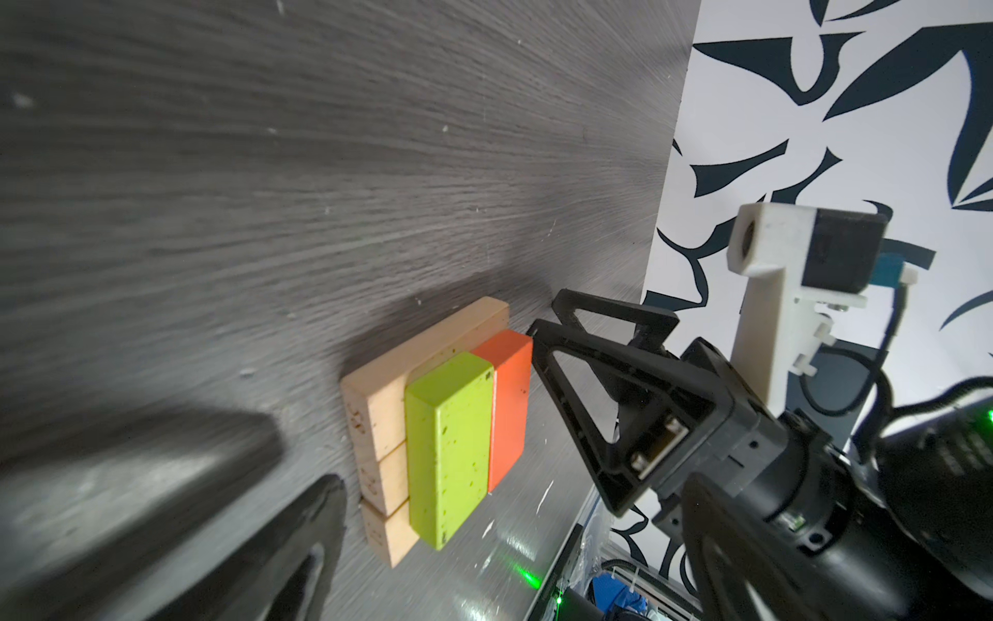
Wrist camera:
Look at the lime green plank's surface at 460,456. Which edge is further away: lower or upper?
lower
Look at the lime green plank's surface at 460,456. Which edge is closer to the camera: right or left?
left
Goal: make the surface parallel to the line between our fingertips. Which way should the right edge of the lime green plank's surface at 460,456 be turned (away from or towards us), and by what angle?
turn it 54 deg towards us
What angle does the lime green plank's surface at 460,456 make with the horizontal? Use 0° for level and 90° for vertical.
2 deg
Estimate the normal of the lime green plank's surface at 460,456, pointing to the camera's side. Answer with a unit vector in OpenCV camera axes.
[0.80, 0.27, -0.53]
